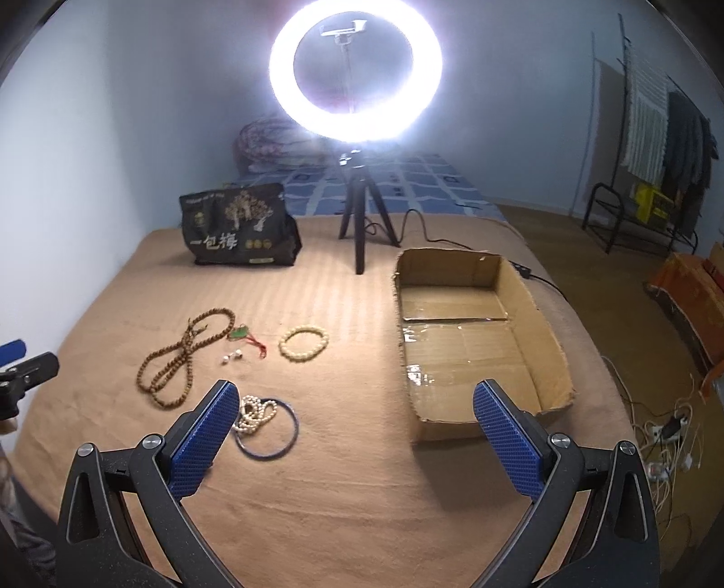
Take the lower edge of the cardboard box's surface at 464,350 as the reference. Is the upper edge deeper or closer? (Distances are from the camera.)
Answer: Deeper.
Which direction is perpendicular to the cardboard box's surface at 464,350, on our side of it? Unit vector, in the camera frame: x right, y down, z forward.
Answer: [-0.03, -0.77, -0.63]
